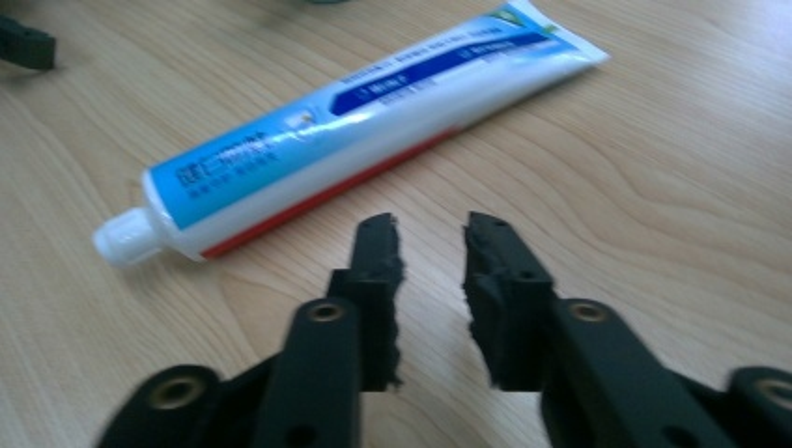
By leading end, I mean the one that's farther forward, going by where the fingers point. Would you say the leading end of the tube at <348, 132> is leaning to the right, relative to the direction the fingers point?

Yes

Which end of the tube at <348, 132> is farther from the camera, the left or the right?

Right

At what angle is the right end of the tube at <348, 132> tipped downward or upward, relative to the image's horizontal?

27 degrees up

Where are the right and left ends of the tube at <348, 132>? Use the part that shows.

<593, 9> and <103, 257>

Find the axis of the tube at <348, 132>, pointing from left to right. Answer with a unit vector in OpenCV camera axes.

[0.83, -0.49, 0.25]

